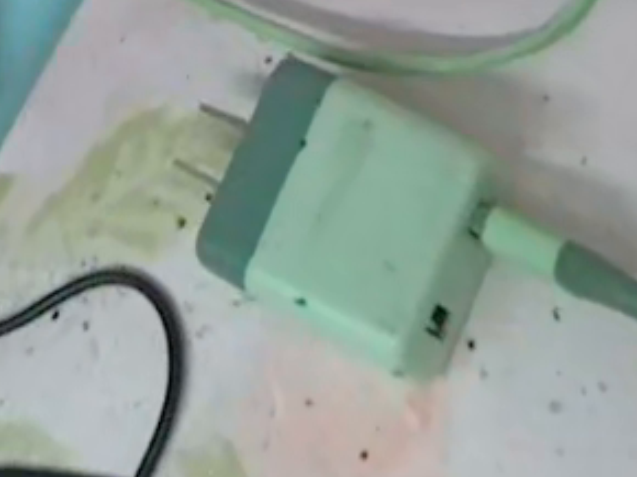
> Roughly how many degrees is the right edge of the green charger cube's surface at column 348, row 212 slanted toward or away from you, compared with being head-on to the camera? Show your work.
Normal (right, down, forward): (-0.33, -0.19, -0.92)
Result: 19° toward
